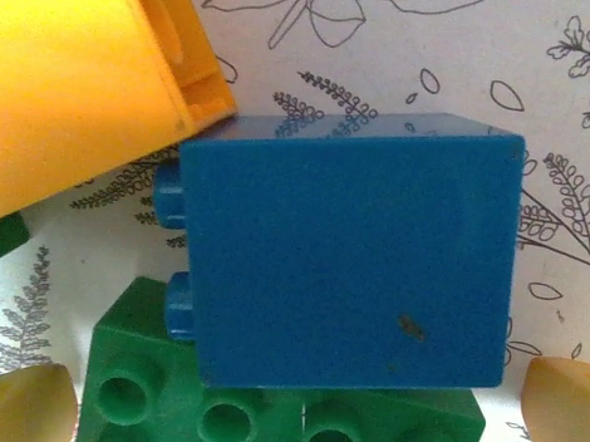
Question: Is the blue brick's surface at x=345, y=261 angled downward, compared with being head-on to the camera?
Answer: Yes.

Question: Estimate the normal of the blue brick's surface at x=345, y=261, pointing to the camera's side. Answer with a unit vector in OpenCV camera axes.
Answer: x=-0.04, y=0.29, z=-0.96

